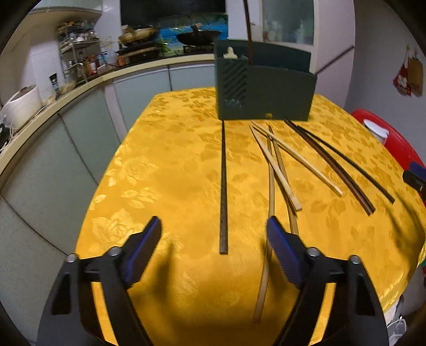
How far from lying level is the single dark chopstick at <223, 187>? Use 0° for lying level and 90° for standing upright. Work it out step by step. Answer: Ends: upper <222, 120>; lower <223, 254>
Axis, lower to upper (right, down, forward): (0.04, -0.69, 0.72)
Up: (-0.04, -0.72, -0.69)
Result: 1 deg
